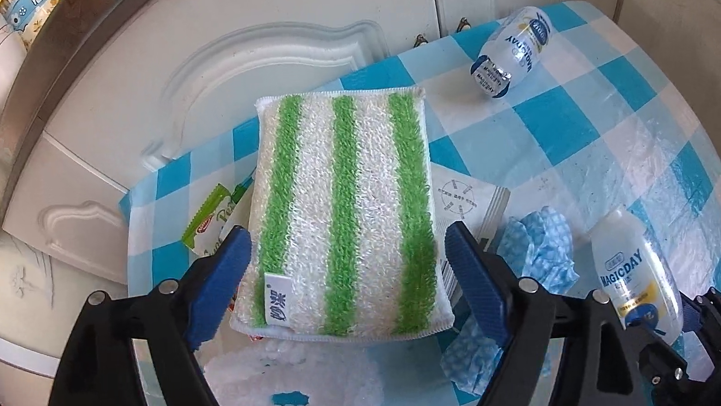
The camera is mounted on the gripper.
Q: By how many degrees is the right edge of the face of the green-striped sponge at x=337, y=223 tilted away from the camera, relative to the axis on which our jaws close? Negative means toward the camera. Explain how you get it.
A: Normal (right, down, forward): [-0.01, -0.29, -0.96]
Line between the fingertips: [1.00, 0.00, 0.06]
Result: -4
